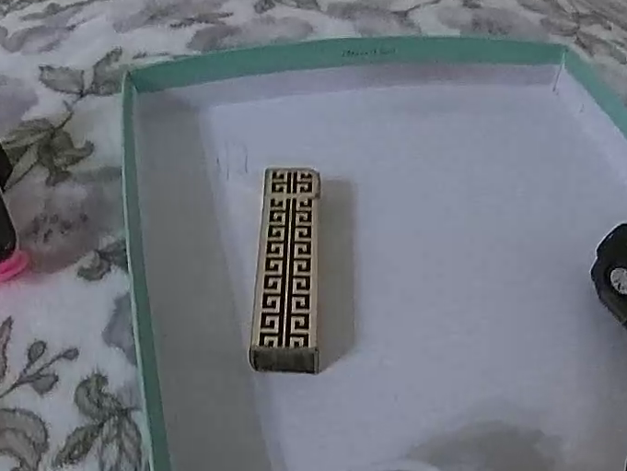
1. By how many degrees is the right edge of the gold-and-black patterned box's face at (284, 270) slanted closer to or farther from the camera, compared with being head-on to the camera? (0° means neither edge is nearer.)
3 deg closer
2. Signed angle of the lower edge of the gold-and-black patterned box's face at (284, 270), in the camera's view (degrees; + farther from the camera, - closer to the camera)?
-38
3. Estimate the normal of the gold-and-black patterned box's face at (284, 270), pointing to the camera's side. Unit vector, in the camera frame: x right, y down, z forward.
(0.00, -0.66, -0.75)
